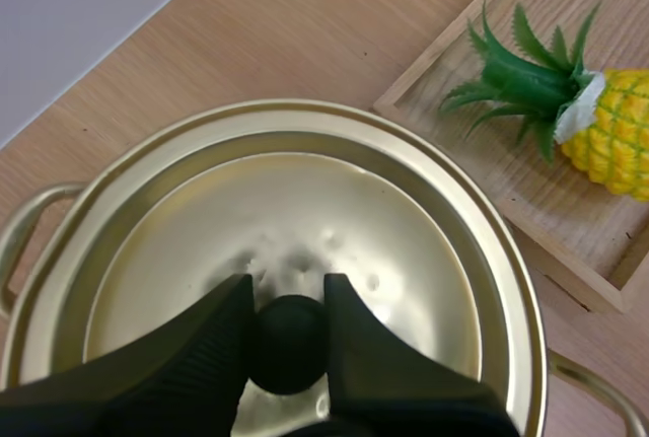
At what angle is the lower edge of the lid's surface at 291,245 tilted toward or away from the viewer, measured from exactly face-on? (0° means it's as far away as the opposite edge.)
3 degrees toward the viewer.
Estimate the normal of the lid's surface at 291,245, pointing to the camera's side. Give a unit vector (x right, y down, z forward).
x=0.02, y=-0.12, z=-0.99
